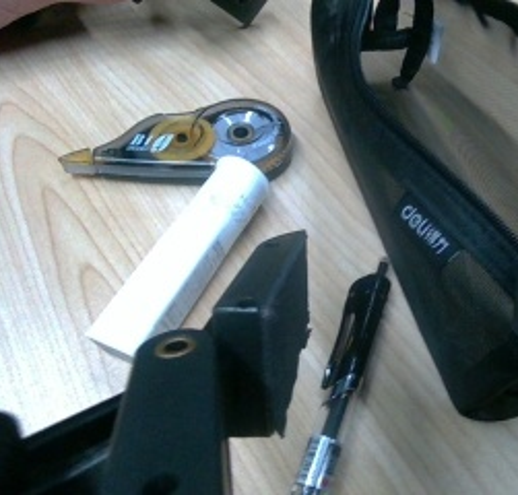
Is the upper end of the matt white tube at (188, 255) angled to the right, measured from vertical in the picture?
Yes
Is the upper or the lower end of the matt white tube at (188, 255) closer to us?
Lower
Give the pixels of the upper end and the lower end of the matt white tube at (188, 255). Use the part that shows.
(254, 165) and (114, 354)
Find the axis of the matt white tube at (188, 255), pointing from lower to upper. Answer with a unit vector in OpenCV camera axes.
[0.49, -0.78, 0.39]
